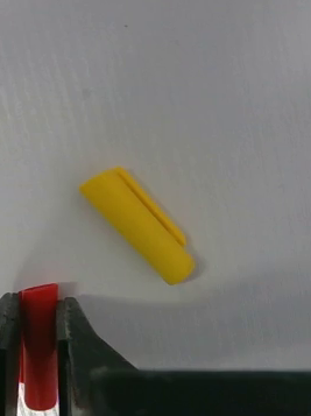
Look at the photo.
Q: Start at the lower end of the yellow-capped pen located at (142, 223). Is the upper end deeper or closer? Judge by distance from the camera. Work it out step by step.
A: Ends: upper (97, 171); lower (188, 276)
Axis, lower to upper (right, down, forward): (-0.64, -0.76, -0.14)
Result: Closer
